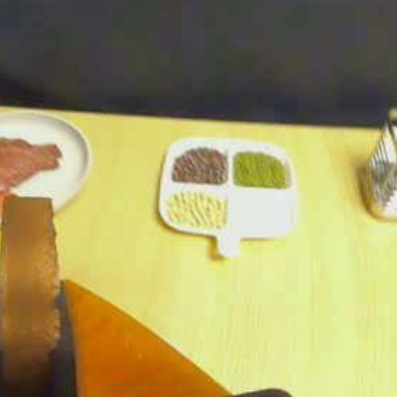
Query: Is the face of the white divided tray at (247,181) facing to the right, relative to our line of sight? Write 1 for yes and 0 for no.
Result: 1
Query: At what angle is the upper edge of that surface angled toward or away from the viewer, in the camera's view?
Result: 40 degrees away from the viewer.
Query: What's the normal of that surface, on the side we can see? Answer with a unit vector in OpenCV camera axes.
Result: (0.07, -0.61, -0.79)
